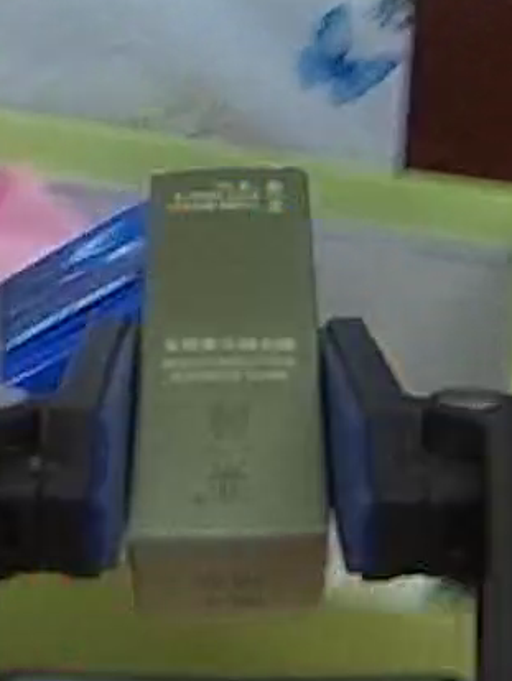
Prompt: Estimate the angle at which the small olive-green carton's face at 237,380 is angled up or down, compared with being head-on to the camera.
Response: up by 42 degrees

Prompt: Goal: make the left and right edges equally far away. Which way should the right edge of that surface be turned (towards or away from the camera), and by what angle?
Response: turn it away from the camera by 4 degrees

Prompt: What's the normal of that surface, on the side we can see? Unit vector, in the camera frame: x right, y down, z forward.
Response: [-0.05, -0.69, -0.72]

